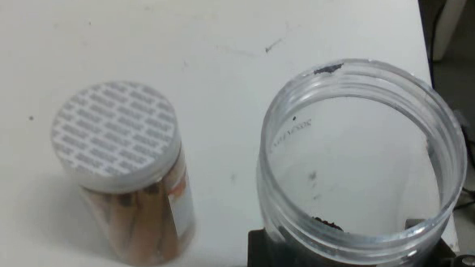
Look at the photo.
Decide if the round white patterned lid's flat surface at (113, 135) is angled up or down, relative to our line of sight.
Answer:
up
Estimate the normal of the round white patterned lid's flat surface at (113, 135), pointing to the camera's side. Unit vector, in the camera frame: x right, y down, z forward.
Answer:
[0.01, -0.61, -0.80]
